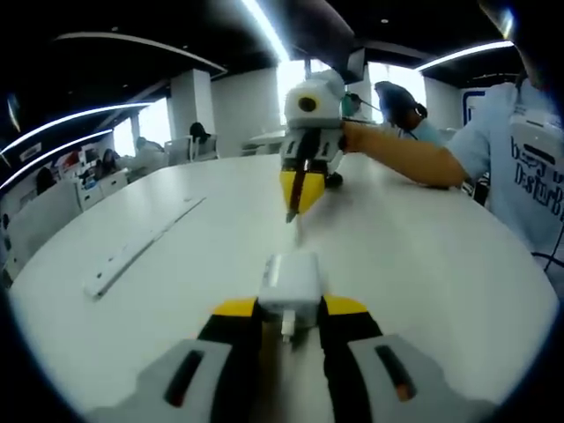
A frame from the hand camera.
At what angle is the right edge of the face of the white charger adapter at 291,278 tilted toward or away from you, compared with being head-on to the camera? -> Toward me by 4°
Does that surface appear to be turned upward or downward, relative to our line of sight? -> Upward
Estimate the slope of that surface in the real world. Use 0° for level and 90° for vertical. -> 2°
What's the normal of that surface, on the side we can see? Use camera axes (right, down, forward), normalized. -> [-0.07, -0.90, -0.43]
